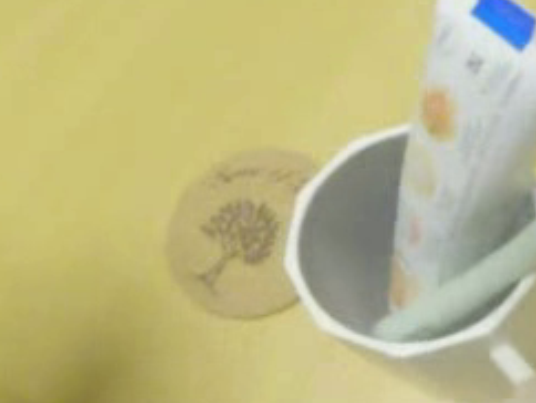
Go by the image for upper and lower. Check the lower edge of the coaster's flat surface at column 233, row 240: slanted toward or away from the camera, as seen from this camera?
Toward the camera
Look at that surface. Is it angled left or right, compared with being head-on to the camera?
Left
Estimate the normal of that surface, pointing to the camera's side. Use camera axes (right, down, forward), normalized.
(-0.41, -0.46, -0.78)
